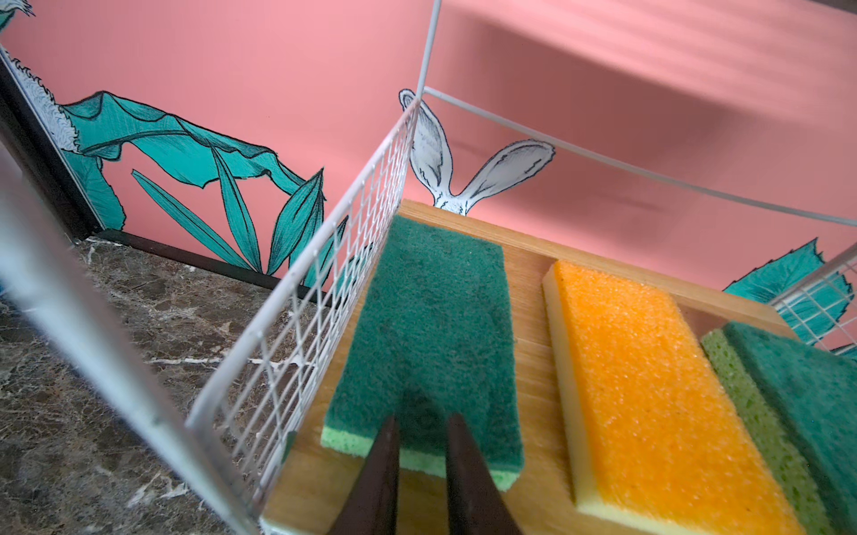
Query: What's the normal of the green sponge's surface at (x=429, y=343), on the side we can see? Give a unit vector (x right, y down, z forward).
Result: [0.20, -0.69, -0.69]
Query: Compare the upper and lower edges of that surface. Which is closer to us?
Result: Lower
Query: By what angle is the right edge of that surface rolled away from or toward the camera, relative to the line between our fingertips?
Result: Away by 10°
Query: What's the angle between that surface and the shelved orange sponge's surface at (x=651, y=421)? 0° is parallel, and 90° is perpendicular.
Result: 1°
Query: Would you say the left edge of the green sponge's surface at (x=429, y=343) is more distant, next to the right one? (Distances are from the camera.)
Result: No
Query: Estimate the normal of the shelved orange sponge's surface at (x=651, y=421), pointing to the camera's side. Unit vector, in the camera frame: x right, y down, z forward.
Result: [0.18, -0.70, -0.69]
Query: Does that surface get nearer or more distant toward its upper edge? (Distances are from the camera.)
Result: More distant
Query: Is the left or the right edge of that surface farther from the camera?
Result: Right
